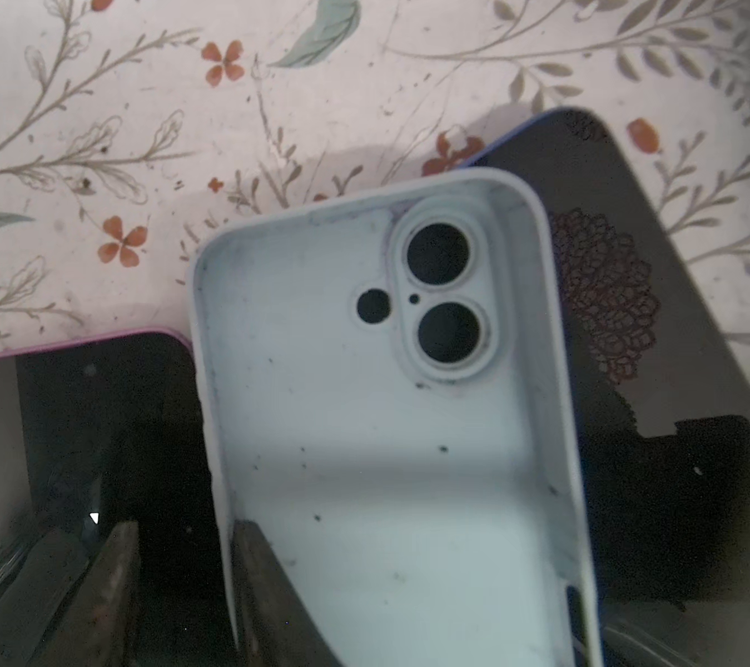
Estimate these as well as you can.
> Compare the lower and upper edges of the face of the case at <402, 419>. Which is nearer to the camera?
Upper
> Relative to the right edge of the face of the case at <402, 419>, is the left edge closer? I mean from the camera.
Yep
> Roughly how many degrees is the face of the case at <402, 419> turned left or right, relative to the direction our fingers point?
11° left
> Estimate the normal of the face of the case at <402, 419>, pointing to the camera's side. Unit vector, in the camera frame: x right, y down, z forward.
(0.31, 0.07, -0.95)
